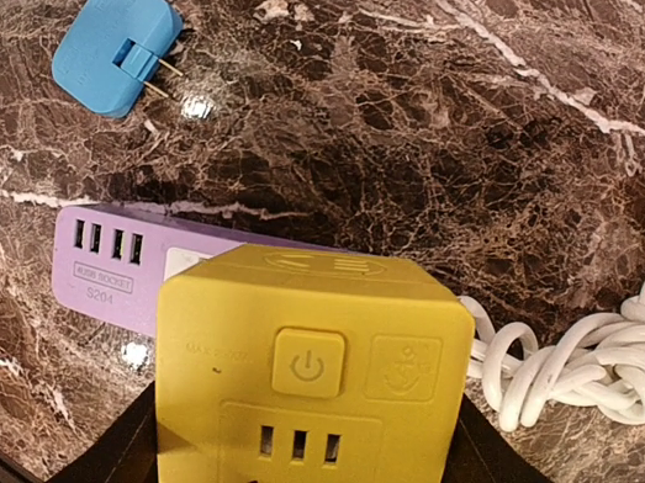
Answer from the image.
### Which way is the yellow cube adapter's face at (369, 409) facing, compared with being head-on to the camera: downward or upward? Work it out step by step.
Normal (right, down, forward): [-0.03, 0.11, -0.99]
Result: down

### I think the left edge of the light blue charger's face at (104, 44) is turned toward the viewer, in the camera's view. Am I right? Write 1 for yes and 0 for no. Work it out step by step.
Normal (right, down, forward): [-0.07, 0.12, -0.99]
Result: 0

